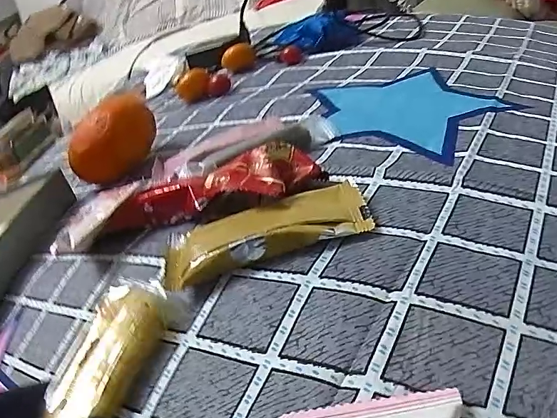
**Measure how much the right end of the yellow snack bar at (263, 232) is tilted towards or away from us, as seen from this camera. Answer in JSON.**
{"direction": "none", "degrees": 0}

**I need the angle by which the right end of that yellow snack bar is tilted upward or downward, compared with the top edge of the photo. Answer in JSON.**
{"direction": "up", "degrees": 19}

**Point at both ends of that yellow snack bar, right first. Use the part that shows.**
(368, 201) and (160, 271)

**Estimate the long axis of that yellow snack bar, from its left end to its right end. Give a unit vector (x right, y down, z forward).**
(0.96, -0.28, 0.04)

